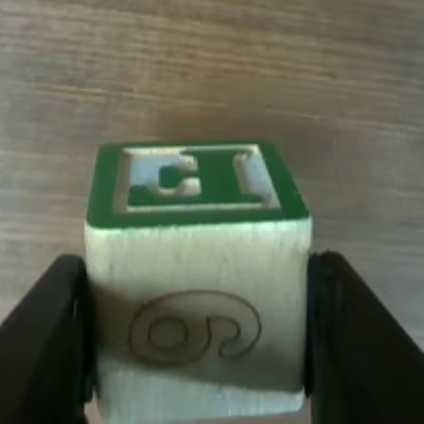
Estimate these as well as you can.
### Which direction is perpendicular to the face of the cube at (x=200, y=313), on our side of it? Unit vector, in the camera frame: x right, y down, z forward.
x=0.08, y=0.42, z=-0.90

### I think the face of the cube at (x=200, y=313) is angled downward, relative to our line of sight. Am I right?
yes

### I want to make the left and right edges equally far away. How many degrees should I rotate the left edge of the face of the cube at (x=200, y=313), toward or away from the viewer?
turn it away from the viewer by 4 degrees

